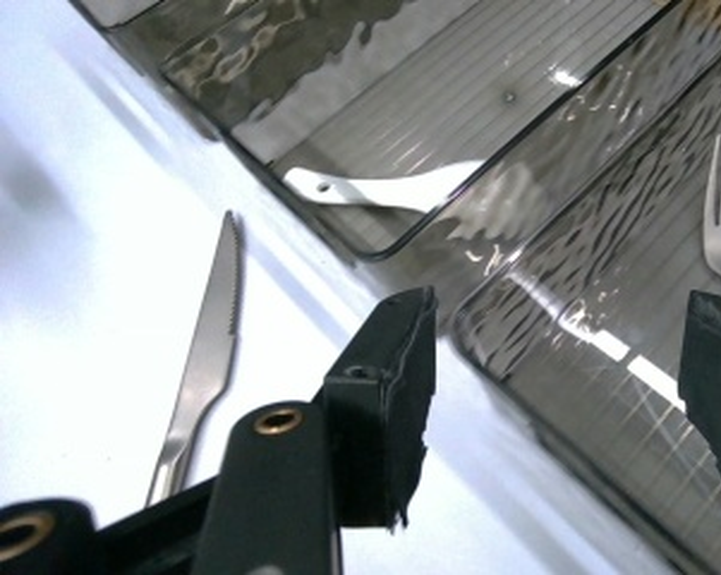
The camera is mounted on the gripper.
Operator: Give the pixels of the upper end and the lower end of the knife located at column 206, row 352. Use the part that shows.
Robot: column 243, row 215 and column 165, row 505
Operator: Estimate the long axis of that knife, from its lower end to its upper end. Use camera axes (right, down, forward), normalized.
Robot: x=0.13, y=-0.91, z=0.40
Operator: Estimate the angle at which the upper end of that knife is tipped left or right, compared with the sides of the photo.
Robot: 15 deg right
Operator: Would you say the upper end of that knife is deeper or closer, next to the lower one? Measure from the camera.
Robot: Deeper
